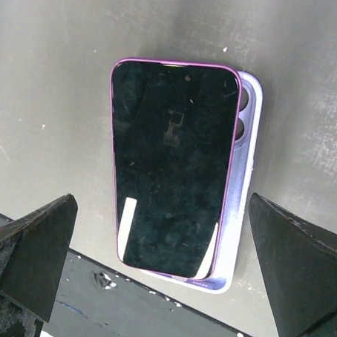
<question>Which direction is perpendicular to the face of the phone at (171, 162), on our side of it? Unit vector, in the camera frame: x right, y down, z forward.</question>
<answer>[-0.27, 0.39, -0.88]</answer>
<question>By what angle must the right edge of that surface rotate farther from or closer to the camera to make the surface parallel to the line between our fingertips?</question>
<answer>turn it 16° farther from the camera</answer>
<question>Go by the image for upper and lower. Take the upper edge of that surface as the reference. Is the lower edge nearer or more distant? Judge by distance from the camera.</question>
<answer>more distant</answer>
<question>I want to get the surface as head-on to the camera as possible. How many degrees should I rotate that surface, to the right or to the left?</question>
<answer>turn it 16° to the right</answer>
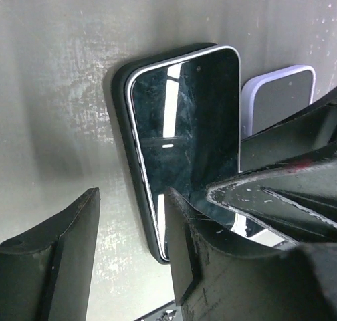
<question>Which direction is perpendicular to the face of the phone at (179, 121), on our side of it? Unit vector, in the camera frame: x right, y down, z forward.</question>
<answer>[0.55, 0.34, -0.76]</answer>
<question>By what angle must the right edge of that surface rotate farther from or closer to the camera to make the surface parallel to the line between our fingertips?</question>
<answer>turn it 27° closer to the camera</answer>
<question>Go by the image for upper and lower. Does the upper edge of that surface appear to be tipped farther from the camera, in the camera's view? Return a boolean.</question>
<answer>false</answer>
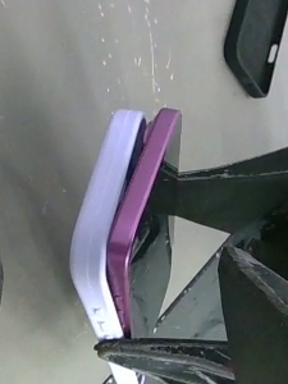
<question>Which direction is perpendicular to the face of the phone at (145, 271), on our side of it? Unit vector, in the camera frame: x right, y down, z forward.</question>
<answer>[0.97, 0.12, -0.21]</answer>
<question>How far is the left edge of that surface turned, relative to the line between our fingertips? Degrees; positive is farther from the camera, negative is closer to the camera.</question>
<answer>-73</answer>
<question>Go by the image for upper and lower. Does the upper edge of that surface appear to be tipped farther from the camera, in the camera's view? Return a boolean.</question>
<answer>false</answer>
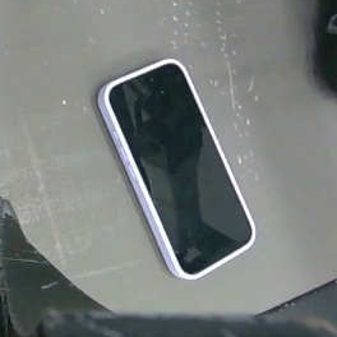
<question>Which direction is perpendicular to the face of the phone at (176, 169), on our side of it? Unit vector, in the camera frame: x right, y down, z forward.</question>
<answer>[0.58, -0.10, -0.81]</answer>
